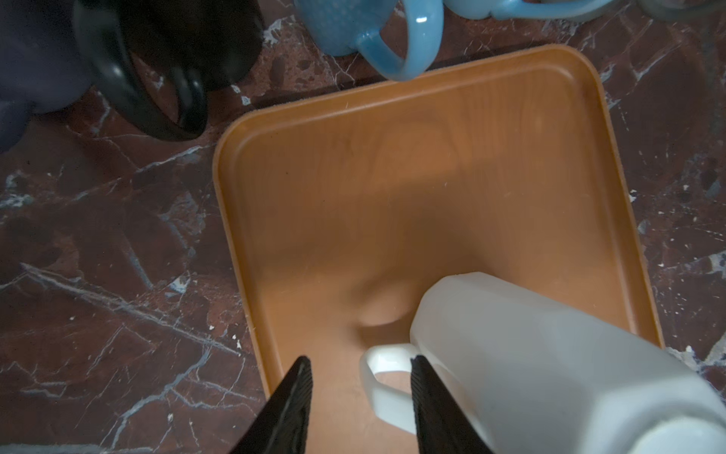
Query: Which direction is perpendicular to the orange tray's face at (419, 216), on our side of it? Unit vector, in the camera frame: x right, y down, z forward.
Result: [0.10, -0.01, -0.99]
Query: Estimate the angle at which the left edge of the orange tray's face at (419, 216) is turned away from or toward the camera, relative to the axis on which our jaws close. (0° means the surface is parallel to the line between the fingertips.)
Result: 5° toward the camera
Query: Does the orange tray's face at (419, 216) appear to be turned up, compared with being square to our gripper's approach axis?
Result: yep
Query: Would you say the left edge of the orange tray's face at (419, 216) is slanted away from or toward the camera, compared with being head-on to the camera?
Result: toward the camera
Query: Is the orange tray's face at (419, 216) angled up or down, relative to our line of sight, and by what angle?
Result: 3° up
